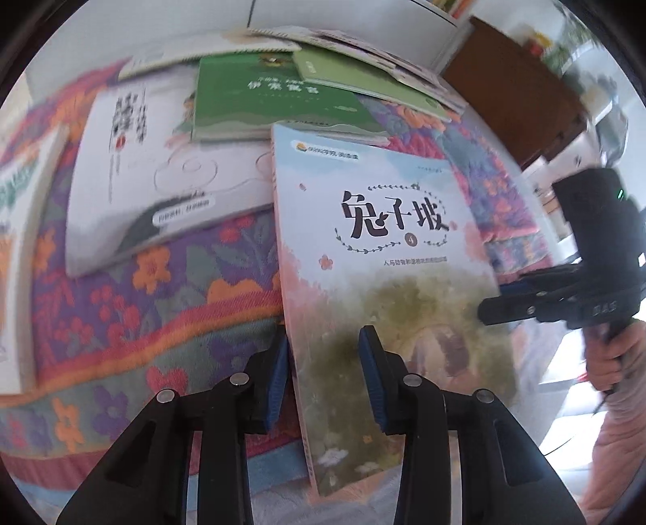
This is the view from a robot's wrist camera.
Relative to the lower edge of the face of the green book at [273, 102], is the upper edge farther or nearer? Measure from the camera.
Farther
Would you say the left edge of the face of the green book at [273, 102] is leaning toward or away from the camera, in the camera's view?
Toward
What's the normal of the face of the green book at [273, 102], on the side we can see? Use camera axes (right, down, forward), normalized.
x=0.32, y=-0.36, z=-0.88
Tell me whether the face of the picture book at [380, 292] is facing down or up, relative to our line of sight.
Up
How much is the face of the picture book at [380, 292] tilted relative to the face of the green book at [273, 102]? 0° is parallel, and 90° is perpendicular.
1°
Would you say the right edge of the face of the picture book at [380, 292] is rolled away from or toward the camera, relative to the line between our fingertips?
Away
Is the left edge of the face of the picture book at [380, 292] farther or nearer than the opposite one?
Nearer
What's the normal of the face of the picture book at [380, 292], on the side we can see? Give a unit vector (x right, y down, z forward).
x=0.30, y=-0.36, z=-0.88
